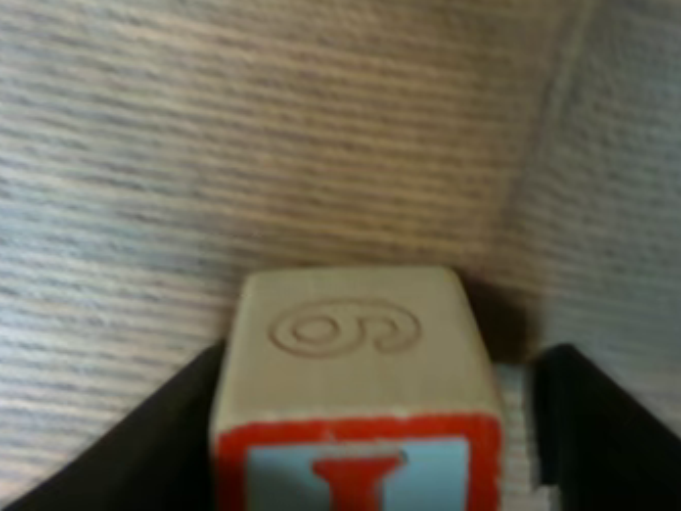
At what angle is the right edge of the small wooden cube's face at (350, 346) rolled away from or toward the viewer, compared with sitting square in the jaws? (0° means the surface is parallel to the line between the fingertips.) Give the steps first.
Normal (right, down, forward): (-0.01, -0.87, -0.49)
Line between the fingertips: (1.00, 0.02, -0.08)
Result: 1 degree away.
